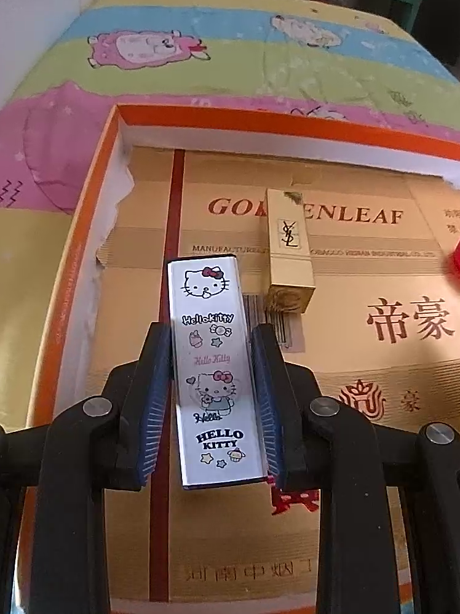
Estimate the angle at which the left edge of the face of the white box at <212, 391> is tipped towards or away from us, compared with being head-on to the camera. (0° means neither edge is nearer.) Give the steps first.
Normal (right, down, forward): [0.08, -0.33, -0.94]
Result: Towards by 2°
